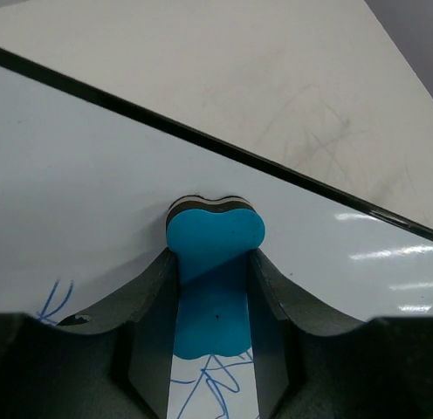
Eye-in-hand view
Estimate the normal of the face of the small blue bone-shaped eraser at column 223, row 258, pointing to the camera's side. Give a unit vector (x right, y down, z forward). x=0.07, y=0.34, z=-0.94
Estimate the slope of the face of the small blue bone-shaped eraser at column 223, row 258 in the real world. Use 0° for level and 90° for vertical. 41 degrees.
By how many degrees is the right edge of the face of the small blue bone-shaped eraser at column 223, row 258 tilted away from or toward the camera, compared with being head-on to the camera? Away from the camera by 6 degrees.
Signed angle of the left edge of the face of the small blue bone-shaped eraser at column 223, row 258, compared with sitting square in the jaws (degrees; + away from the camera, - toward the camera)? -4
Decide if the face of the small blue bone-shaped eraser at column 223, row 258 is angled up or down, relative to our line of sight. Down.
